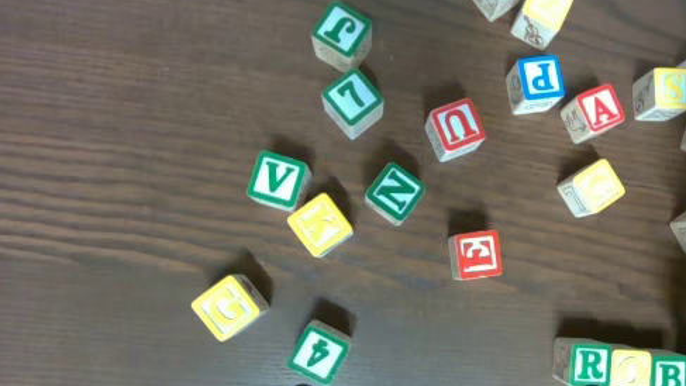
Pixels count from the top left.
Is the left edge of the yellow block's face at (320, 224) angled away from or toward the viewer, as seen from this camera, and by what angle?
5° away from the viewer
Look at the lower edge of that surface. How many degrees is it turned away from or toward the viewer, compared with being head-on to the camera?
4° toward the viewer
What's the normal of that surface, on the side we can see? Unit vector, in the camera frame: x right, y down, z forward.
(-0.04, -0.14, -0.99)
